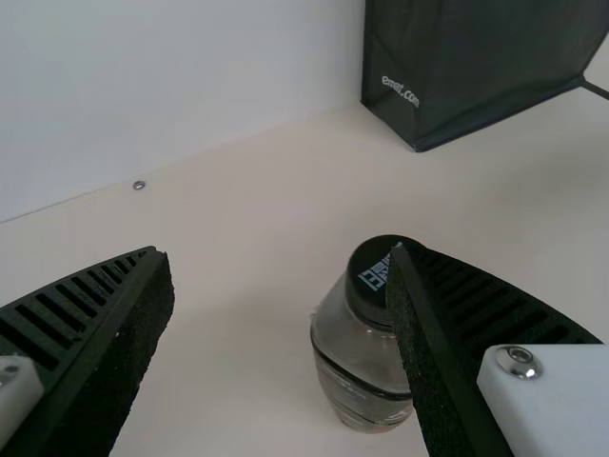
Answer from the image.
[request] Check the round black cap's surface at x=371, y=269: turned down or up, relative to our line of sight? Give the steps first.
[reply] Normal (right, down, forward): [-0.11, -0.62, -0.78]
Result: up
